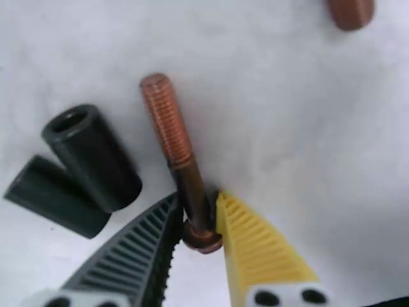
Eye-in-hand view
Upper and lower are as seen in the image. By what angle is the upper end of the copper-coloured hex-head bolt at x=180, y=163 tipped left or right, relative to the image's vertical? 17° left.
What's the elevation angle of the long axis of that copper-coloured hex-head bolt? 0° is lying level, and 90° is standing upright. 5°.
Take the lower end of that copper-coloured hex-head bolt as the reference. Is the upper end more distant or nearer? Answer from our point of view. Nearer.
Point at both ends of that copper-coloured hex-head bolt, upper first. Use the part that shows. x=153, y=74 and x=208, y=253
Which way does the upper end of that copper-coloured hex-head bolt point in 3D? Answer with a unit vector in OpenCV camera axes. (-0.21, -0.82, -0.53)
